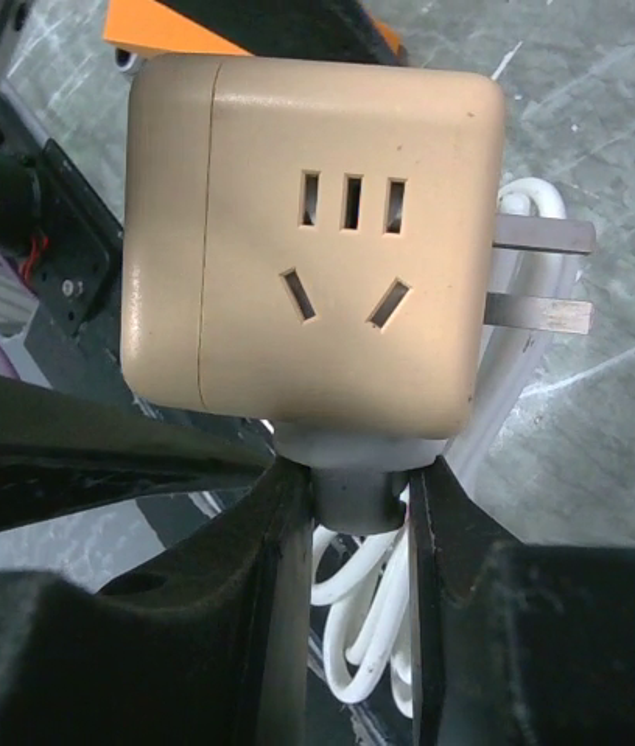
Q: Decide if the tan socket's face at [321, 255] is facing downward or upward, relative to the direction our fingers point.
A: Upward.
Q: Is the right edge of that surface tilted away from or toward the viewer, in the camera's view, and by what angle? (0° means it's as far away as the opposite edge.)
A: Toward the viewer by 13 deg.
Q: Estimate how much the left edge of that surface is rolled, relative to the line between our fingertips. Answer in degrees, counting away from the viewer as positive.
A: 6
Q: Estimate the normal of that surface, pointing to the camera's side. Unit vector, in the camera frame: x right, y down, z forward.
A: [-0.22, 0.17, -0.96]
